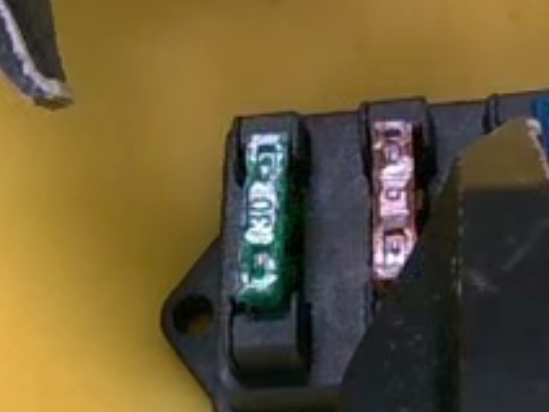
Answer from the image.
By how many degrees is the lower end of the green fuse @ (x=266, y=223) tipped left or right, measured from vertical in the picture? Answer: 3 degrees left
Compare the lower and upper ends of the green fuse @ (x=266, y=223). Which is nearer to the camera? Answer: the lower end
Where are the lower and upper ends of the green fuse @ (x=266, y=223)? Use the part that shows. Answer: (x=262, y=314) and (x=270, y=133)
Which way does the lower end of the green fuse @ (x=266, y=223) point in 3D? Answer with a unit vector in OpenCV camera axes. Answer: x=-0.03, y=0.86, z=-0.50
